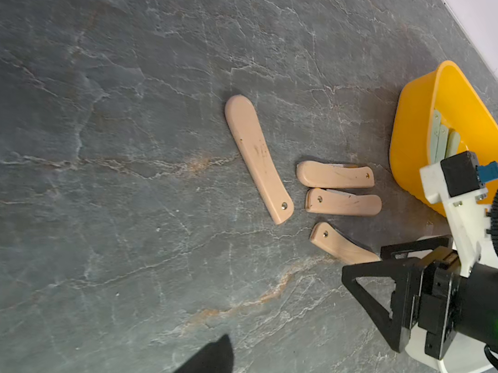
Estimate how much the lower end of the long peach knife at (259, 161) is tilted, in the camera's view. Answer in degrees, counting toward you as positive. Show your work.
Ends: lower (284, 222); upper (233, 95)
Axis, upper to lower (right, down, forward): (0.38, 0.91, 0.18)
Result: -7
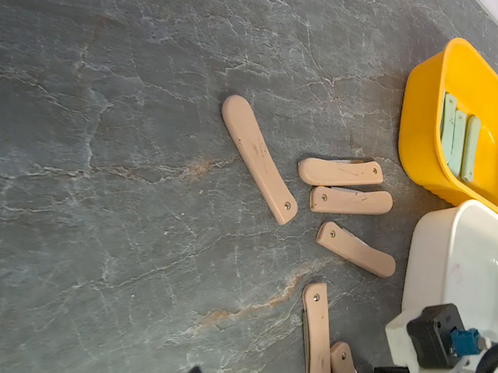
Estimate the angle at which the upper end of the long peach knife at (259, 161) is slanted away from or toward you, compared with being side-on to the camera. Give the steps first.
Ends: upper (227, 97); lower (289, 221)
Axis, lower to upper (right, down, forward): (-0.46, -0.87, -0.15)
Result: toward by 7 degrees
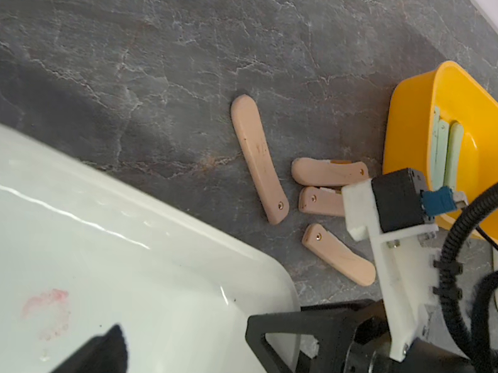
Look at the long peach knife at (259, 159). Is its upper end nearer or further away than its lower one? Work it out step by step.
Ends: upper (238, 96); lower (279, 222)
Axis, lower to upper (right, down, forward): (-0.33, -0.90, -0.27)
Result: nearer
